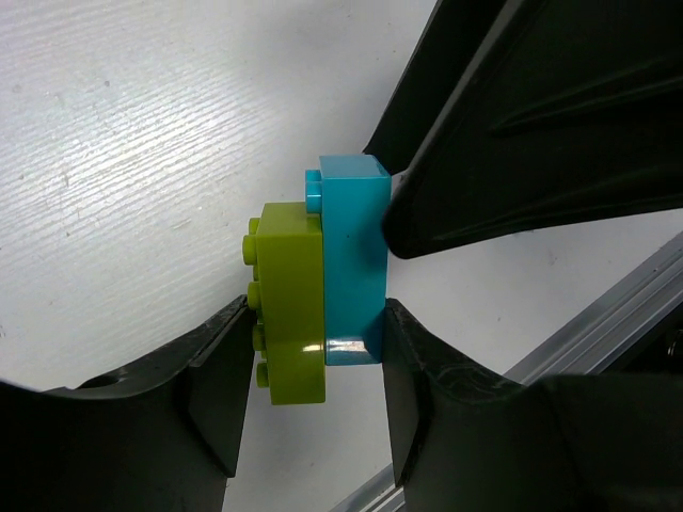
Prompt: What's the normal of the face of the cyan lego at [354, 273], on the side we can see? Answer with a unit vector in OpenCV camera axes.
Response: x=0.08, y=0.38, z=-0.92

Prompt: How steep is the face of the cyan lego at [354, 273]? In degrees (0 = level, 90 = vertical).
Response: 25 degrees

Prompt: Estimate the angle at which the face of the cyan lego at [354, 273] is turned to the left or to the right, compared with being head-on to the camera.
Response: 7 degrees right

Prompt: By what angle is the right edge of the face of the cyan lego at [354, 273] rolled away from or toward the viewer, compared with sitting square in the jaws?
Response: 4 degrees away

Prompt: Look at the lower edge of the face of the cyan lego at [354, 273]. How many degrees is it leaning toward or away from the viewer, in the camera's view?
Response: 25 degrees away

